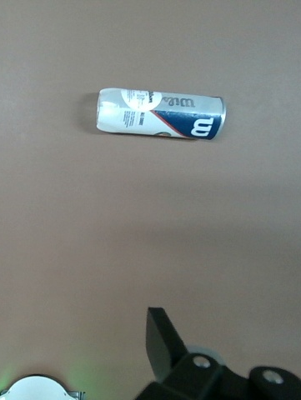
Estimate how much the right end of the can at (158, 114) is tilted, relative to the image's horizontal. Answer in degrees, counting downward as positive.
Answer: 5
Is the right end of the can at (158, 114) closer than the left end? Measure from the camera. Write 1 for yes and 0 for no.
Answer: 0
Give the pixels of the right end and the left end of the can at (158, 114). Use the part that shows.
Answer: (224, 120) and (97, 108)
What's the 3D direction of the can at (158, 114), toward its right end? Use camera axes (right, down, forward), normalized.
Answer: x=0.97, y=0.08, z=0.24
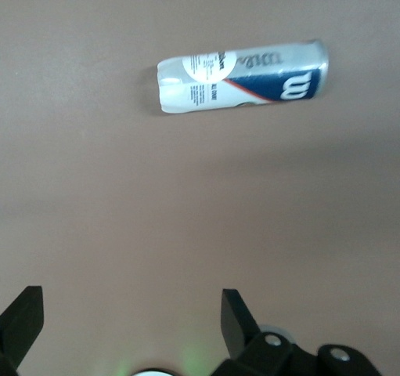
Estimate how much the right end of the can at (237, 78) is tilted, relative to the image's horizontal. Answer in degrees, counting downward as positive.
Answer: -8
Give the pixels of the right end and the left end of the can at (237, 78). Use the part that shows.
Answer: (328, 66) and (158, 89)
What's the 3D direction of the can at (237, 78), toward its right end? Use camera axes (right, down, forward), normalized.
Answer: x=0.99, y=-0.10, z=0.04
